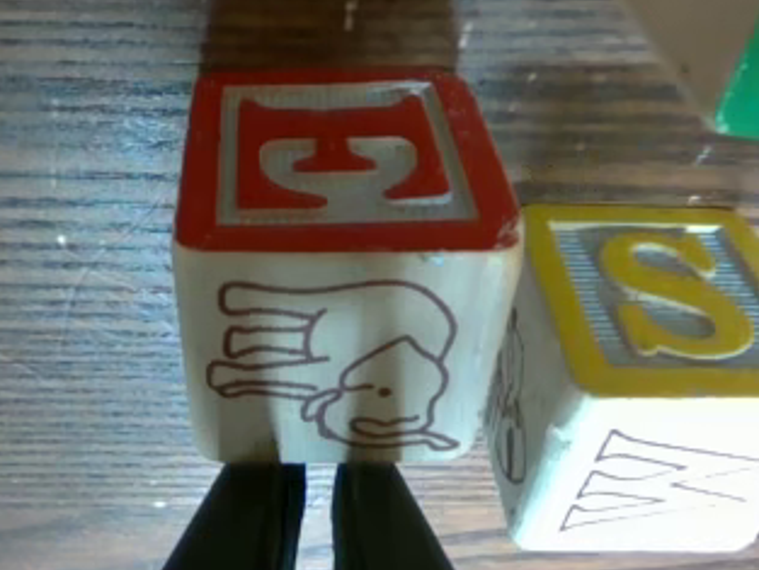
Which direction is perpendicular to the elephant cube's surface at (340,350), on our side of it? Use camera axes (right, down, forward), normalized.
(0.06, 0.67, -0.74)
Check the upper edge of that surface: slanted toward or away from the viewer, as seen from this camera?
toward
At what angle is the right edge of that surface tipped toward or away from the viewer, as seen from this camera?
away by 2 deg
